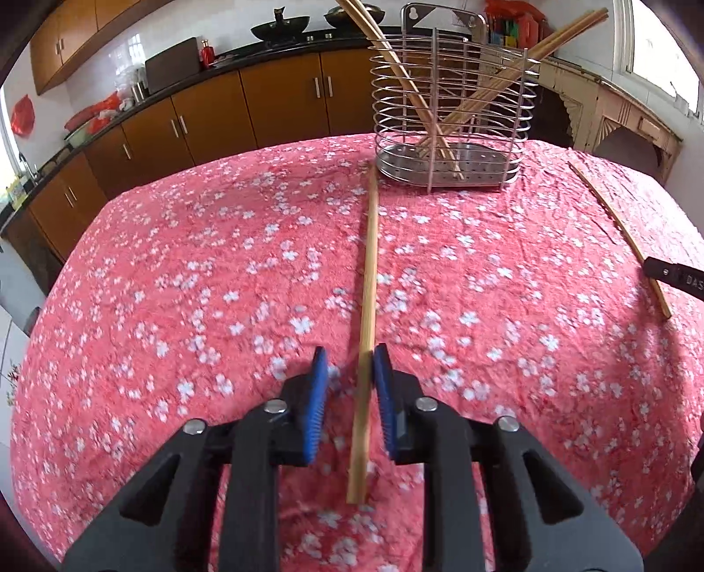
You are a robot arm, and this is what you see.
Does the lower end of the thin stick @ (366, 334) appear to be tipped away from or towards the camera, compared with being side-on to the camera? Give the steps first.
Ends: lower (354, 503); upper (374, 163)
Axis, upper to lower (right, down, forward): [-0.08, 0.79, -0.60]
Result: Towards the camera
